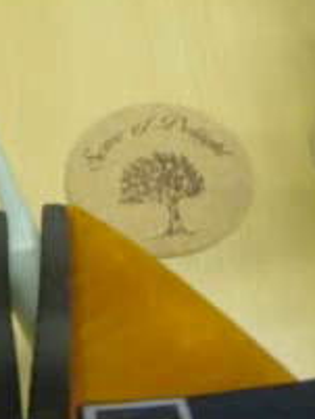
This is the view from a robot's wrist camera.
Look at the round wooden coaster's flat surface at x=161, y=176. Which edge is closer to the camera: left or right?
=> left
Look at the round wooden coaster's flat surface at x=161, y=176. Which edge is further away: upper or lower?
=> upper
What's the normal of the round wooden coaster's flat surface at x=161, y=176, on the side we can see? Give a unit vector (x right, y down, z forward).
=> (0.16, -0.30, -0.94)
